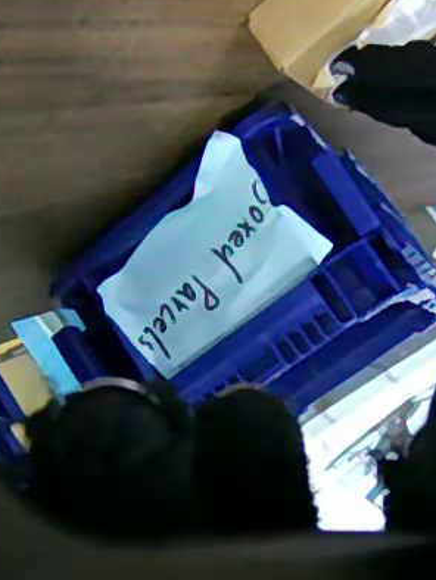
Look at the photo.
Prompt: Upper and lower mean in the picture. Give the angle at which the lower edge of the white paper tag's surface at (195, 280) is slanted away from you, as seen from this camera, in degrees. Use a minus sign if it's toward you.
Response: 6

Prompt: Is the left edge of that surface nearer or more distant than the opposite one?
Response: More distant.

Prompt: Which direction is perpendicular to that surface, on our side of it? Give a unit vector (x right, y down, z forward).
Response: x=-0.35, y=0.11, z=-0.93

